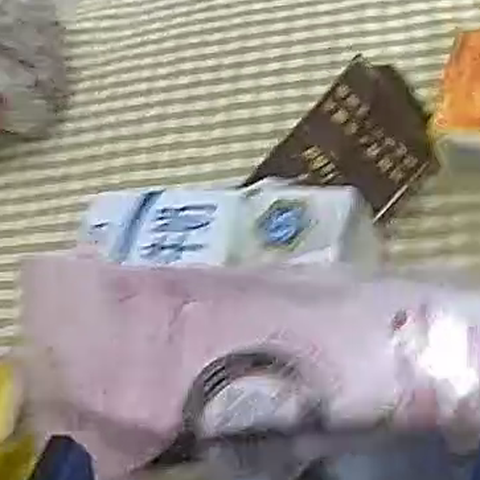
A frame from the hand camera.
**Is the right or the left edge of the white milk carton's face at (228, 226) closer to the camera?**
Right

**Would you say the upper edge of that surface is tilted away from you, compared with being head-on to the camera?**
Yes

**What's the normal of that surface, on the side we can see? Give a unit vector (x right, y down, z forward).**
[-0.37, -0.45, -0.81]

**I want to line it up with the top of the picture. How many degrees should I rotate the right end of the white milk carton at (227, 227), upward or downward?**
Turn it 1 deg down

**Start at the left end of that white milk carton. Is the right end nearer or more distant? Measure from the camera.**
Nearer

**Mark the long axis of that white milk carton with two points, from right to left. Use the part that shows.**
(376, 223) and (80, 231)

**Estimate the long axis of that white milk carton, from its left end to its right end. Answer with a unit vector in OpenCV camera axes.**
[0.91, -0.02, -0.41]

